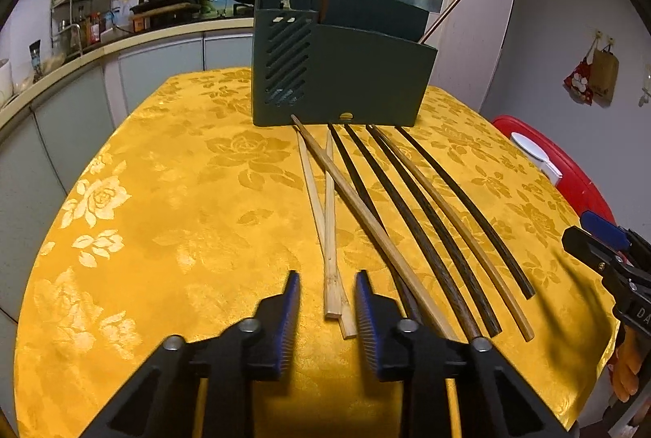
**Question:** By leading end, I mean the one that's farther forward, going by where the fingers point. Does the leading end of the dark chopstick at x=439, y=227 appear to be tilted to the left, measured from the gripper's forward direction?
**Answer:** yep

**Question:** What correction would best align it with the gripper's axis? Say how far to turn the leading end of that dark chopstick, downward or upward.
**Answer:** turn it downward by 31°

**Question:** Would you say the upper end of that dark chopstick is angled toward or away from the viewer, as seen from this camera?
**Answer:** away from the viewer

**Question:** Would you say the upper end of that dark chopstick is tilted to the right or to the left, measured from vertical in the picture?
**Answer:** to the left

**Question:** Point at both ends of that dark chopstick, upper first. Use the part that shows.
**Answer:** x=367, y=126 and x=497, y=334

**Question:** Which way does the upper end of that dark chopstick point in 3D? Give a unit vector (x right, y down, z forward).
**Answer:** [-0.21, -0.71, 0.67]

